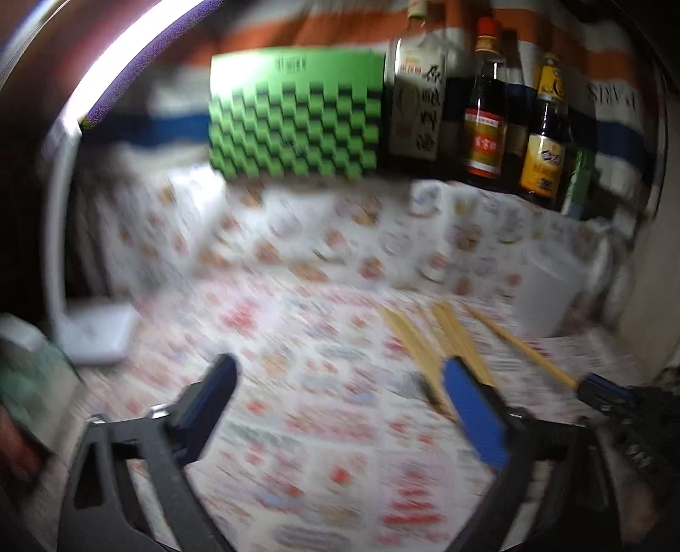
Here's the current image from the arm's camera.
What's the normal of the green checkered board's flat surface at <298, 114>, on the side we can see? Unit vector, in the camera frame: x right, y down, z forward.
[-0.05, 0.55, -0.83]
